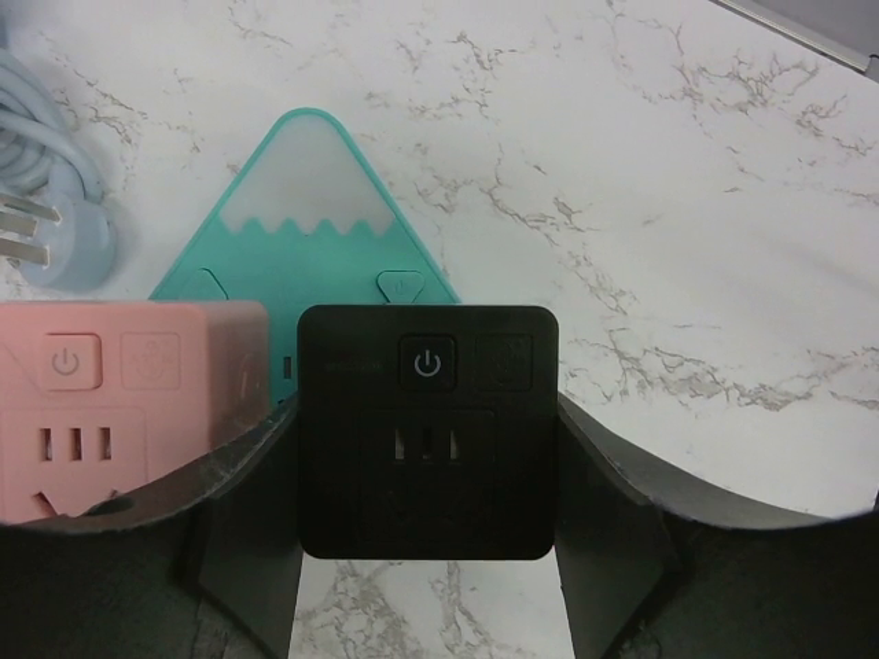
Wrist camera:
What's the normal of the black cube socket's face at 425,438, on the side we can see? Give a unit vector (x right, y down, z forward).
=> x=0.01, y=0.02, z=-1.00
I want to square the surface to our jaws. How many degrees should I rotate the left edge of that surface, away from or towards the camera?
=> 0 deg.
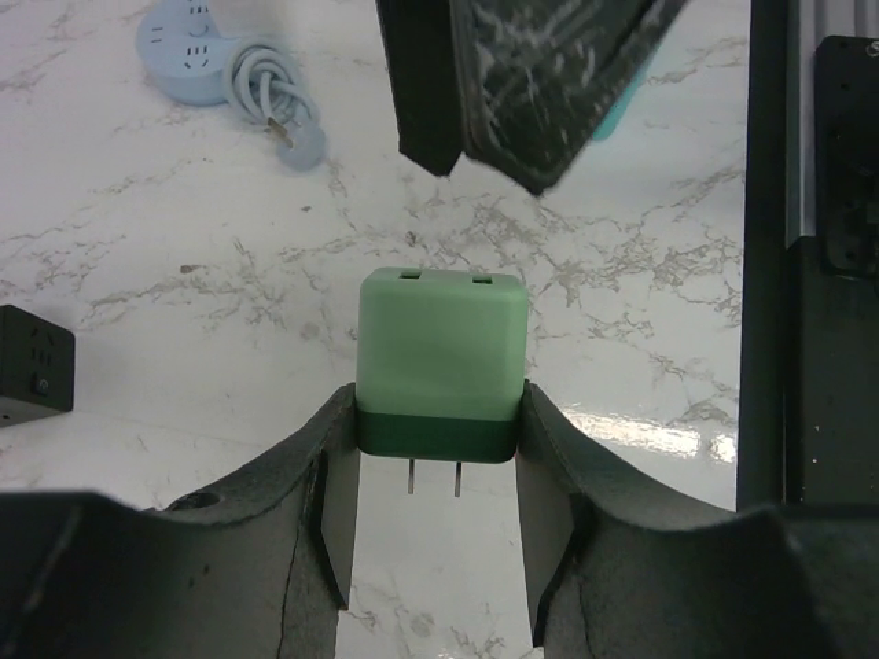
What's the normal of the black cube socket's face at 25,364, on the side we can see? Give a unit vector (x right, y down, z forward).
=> x=0.98, y=-0.20, z=-0.02
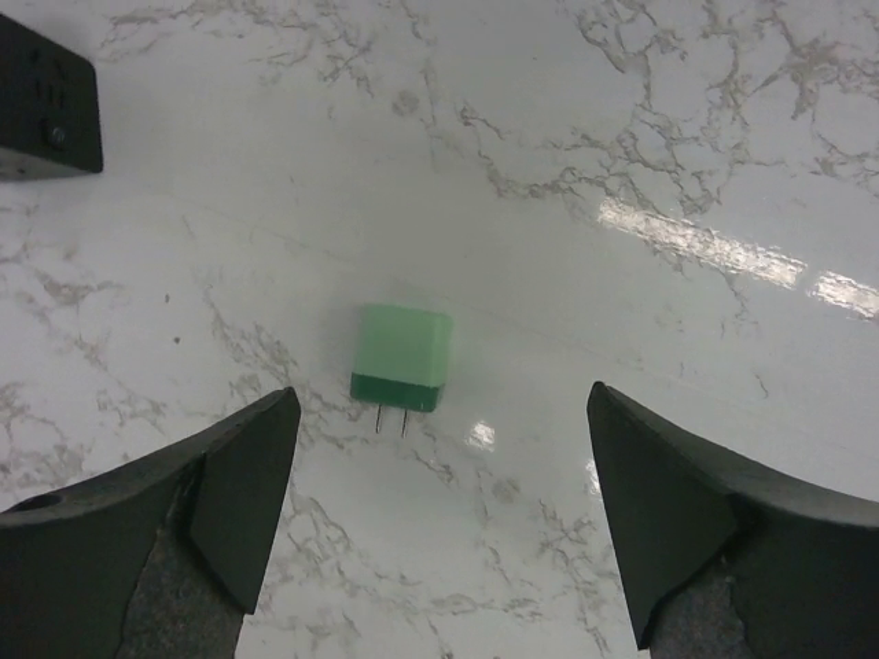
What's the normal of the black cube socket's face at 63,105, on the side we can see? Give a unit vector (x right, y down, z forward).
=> x=0.99, y=-0.01, z=-0.17
